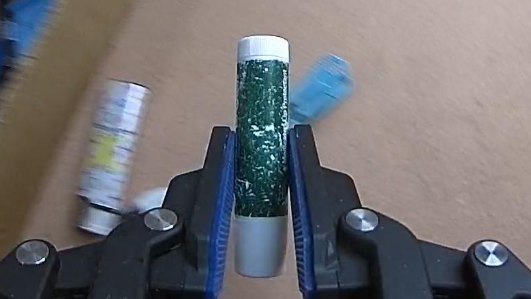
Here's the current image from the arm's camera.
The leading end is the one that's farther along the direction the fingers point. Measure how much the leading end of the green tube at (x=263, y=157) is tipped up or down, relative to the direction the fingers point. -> 60 degrees up.
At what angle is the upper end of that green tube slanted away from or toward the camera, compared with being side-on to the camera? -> 2 degrees toward the camera.
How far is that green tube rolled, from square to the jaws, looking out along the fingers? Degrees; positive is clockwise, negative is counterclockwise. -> 3
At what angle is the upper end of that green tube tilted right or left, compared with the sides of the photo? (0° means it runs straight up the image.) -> 2 degrees right.
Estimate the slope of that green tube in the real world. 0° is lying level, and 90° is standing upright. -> 11 degrees.
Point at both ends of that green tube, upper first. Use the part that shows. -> (x=267, y=35) and (x=257, y=278)
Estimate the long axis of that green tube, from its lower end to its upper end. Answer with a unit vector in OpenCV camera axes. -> (0.04, -1.00, -0.01)
